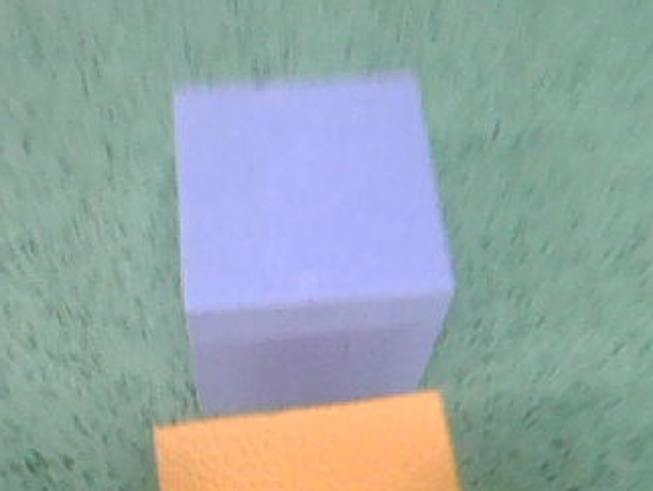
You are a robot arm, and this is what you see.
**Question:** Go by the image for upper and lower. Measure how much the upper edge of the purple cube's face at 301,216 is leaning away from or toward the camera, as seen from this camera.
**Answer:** 30 degrees away

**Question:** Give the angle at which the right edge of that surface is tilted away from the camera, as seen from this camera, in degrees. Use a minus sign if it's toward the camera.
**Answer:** 1

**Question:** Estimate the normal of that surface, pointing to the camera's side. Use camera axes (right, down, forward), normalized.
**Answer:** [0.04, -0.48, -0.88]

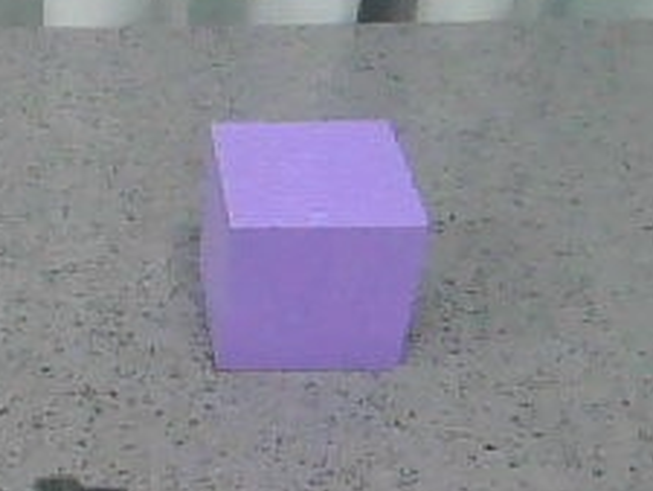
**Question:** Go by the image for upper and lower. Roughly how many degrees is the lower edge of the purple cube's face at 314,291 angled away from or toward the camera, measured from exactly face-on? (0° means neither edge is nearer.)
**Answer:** 39 degrees away

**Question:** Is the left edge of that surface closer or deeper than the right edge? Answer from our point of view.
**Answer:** closer

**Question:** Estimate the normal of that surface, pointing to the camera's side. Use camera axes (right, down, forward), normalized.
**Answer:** [0.16, 0.60, -0.78]

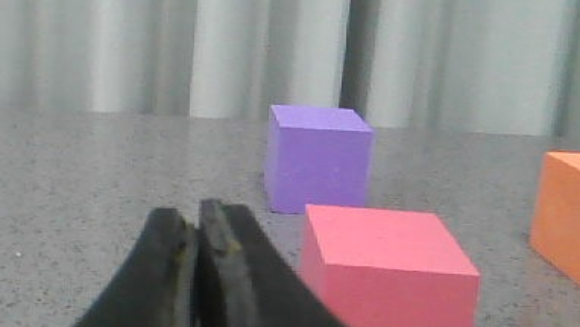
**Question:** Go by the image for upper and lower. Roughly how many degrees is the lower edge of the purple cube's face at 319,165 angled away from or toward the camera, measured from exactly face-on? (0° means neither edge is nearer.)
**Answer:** 19 degrees away

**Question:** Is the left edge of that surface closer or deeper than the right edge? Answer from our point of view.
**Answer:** closer

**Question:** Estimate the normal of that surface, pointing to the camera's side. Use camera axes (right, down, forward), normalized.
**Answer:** [0.13, 0.33, -0.94]

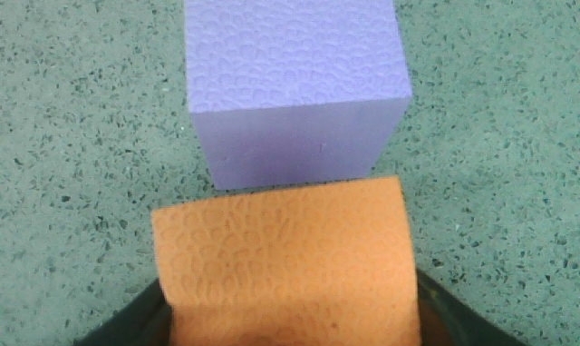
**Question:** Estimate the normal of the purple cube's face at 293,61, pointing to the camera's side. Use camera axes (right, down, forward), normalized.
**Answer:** [0.02, -0.37, -0.93]

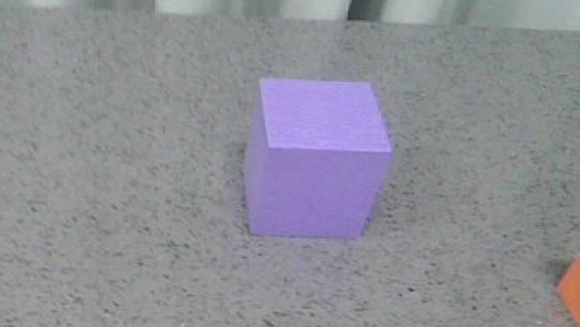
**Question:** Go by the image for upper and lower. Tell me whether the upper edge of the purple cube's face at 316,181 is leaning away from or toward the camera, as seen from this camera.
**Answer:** toward

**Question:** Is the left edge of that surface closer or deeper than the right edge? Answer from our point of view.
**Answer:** closer

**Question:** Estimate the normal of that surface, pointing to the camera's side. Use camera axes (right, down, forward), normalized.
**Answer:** [0.12, 0.62, -0.78]

